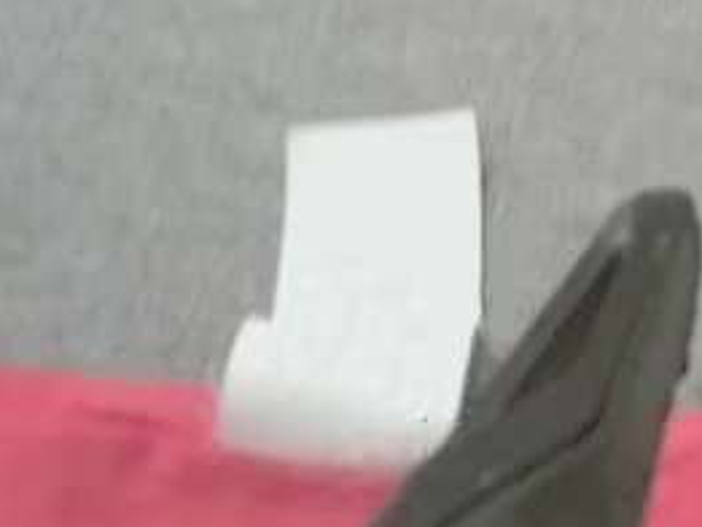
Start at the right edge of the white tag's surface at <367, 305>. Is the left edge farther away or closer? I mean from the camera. farther away
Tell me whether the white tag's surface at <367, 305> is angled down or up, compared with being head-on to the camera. up
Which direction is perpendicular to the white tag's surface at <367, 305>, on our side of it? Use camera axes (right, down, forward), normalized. (-0.17, -0.54, -0.82)
